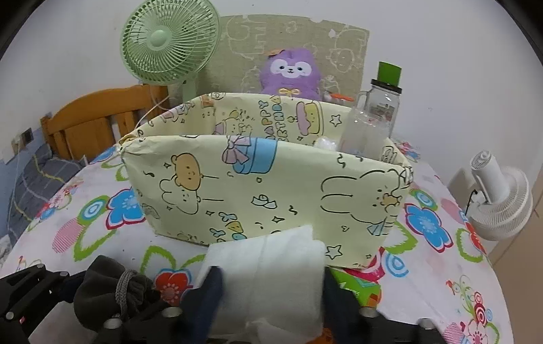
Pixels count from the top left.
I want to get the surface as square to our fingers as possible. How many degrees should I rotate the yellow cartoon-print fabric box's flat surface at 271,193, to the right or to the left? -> turn it right by 9 degrees
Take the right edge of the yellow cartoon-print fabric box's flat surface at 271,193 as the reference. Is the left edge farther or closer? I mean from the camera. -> farther
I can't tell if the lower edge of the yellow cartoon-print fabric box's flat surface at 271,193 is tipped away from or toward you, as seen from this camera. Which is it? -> away
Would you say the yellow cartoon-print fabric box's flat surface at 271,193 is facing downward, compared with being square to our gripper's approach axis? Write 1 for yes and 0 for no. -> 1
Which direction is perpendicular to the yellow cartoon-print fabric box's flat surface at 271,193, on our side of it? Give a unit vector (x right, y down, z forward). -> [-0.13, 0.49, -0.86]
